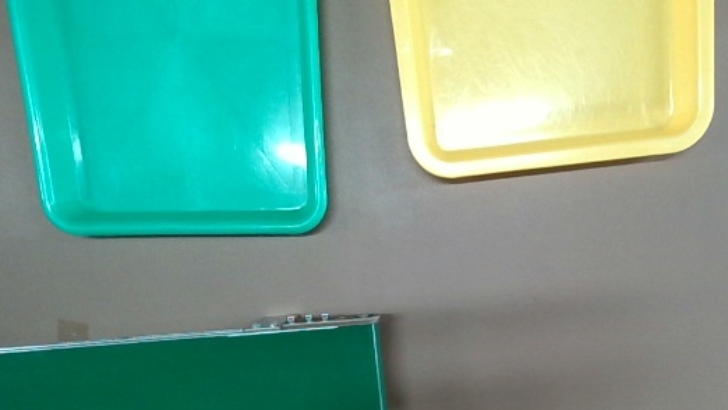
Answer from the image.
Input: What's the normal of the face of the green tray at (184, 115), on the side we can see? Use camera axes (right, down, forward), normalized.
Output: x=-0.15, y=-0.03, z=-0.99
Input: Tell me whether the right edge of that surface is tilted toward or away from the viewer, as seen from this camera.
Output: toward the viewer
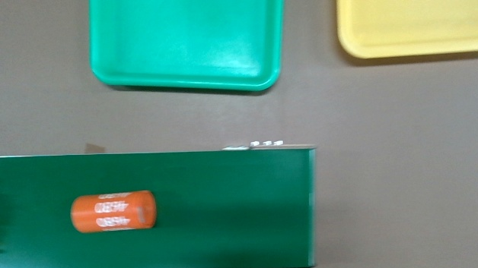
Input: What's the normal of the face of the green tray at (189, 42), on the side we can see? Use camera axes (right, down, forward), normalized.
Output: x=-0.04, y=-0.07, z=-1.00
